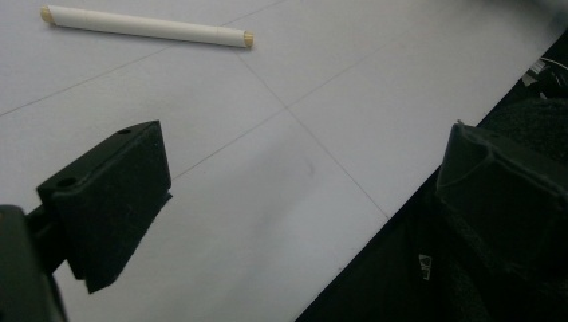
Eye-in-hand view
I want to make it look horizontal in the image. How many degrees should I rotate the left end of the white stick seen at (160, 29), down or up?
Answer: Turn it down by 7 degrees
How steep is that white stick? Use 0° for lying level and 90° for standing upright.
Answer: 0 degrees
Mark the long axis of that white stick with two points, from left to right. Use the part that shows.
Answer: (41, 15) and (252, 39)
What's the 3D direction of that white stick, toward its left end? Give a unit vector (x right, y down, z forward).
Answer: (-0.98, -0.03, -0.22)
